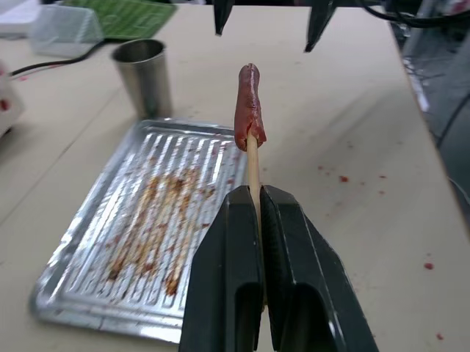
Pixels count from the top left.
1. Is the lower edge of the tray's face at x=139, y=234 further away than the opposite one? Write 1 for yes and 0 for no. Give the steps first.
Normal (right, down, forward): (-0.06, -0.70, -0.71)
Result: 0
